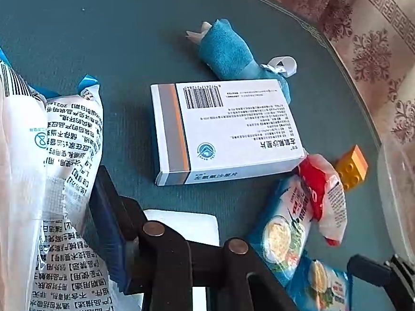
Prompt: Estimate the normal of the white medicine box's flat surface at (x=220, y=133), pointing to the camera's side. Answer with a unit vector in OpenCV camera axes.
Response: (0.25, -0.44, -0.86)

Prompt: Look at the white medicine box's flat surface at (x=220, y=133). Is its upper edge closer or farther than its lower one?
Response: farther

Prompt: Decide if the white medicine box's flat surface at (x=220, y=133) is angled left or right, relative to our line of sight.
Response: right

